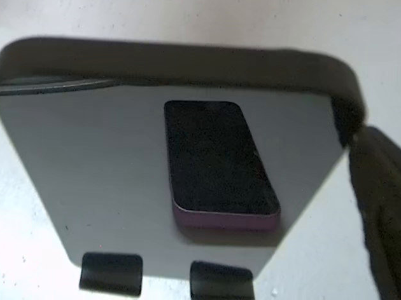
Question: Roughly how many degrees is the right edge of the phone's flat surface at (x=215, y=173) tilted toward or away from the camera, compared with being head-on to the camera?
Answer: toward the camera by 1 degree

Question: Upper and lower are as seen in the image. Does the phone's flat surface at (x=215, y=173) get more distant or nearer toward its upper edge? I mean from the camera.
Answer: nearer

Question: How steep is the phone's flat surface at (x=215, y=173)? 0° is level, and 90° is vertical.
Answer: 55 degrees

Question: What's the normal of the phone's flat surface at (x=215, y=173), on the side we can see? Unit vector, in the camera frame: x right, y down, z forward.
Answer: (-0.02, 0.94, -0.35)

